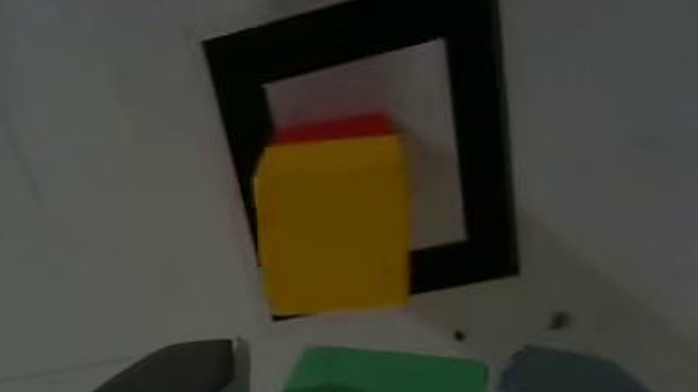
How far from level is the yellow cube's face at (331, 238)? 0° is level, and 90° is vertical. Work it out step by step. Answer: Normal (right, down, forward): [-0.04, 0.19, -0.98]
Up: [0.01, 0.25, -0.97]
Result: 4°
